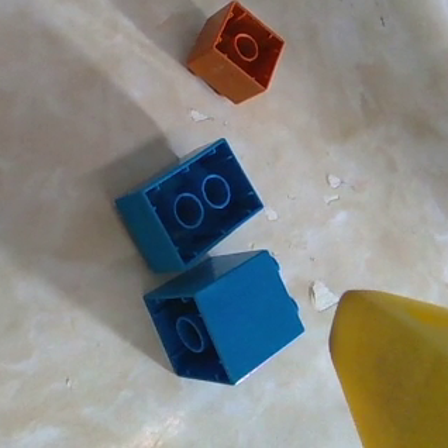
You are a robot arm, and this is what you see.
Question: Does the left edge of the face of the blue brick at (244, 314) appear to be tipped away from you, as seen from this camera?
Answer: nope

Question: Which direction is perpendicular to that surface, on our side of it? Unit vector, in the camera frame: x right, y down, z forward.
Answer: [0.64, -0.17, -0.75]

